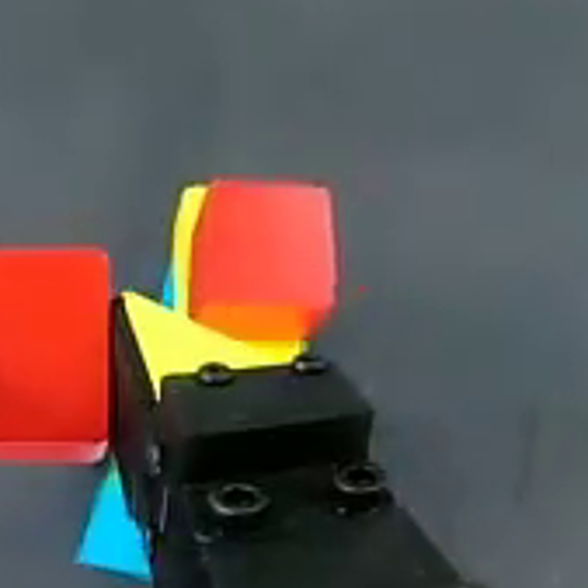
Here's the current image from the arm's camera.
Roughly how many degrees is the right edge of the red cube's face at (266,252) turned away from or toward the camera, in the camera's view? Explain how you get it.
Normal (right, down, forward): x=0.22, y=-0.35, z=-0.91
Result: 12 degrees away from the camera
